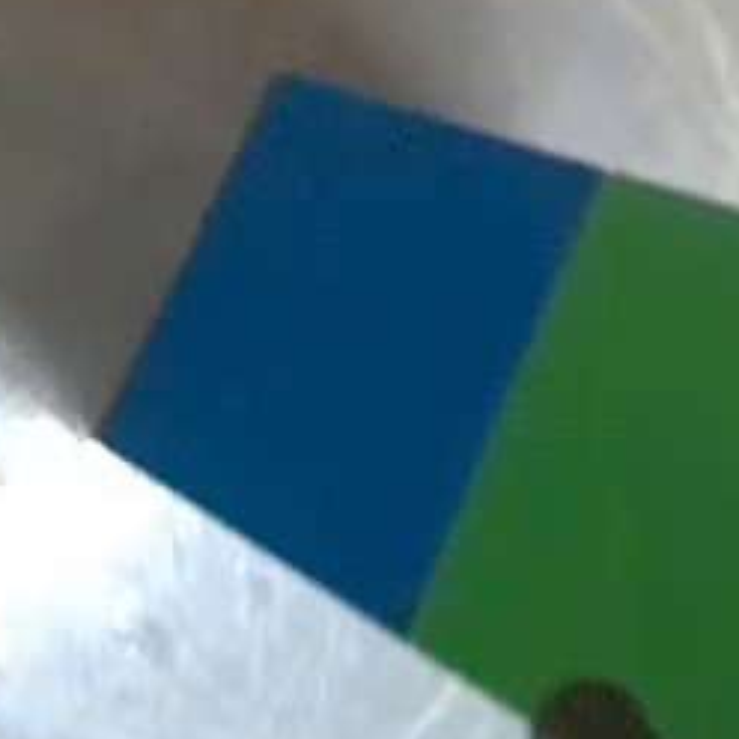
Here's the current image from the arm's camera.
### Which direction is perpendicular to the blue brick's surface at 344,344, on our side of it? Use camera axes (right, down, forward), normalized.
(-0.62, -0.27, -0.73)

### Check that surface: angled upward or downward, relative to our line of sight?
up

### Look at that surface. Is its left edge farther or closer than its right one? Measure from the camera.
farther

